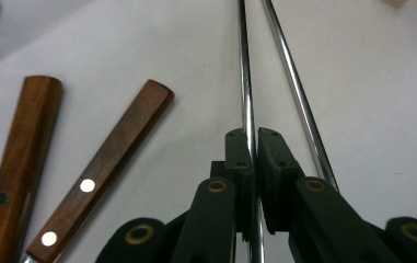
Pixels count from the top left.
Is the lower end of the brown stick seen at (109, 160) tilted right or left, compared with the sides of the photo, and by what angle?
left by 36 degrees

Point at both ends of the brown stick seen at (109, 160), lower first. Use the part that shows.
(36, 260) and (164, 85)

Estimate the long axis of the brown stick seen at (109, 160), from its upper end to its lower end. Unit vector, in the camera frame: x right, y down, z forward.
(-0.53, 0.83, -0.18)

